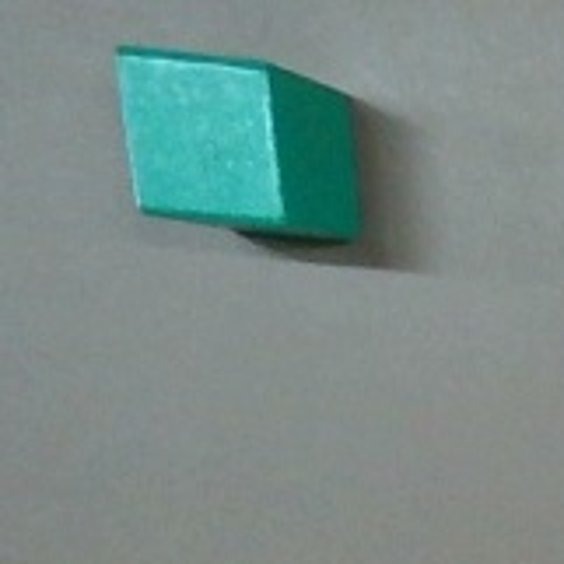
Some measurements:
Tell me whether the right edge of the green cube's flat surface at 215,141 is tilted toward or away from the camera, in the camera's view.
toward the camera
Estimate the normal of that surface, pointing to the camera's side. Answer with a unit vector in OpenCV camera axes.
[-0.46, -0.03, -0.89]
